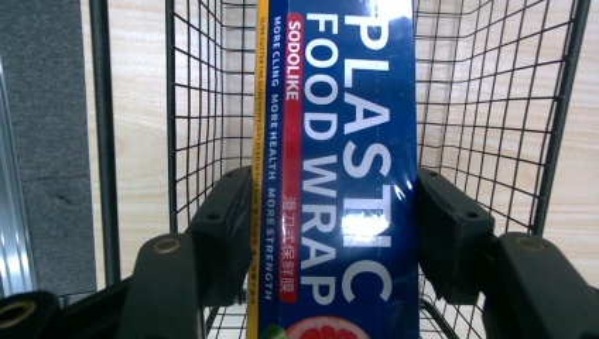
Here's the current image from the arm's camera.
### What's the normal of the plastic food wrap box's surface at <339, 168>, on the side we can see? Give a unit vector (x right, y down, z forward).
x=0.04, y=-0.07, z=-1.00

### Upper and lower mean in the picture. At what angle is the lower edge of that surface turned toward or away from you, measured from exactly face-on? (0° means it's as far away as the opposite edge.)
4 degrees toward me.

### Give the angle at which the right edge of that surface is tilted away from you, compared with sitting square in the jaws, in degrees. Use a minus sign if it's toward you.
2

